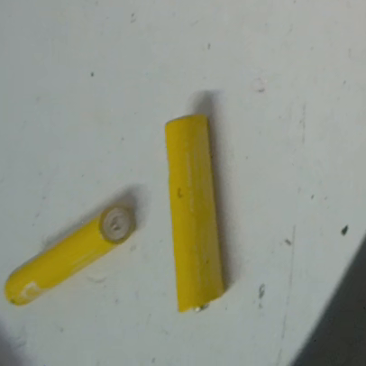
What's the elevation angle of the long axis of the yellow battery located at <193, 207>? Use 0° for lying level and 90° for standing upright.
2°.
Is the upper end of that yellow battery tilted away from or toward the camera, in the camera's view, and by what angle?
0°.
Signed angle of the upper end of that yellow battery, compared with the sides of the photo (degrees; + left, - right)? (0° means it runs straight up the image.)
4
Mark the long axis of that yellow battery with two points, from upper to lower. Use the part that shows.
<186, 117> and <201, 308>
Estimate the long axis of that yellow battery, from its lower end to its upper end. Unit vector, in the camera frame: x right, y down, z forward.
x=-0.17, y=-0.98, z=0.04
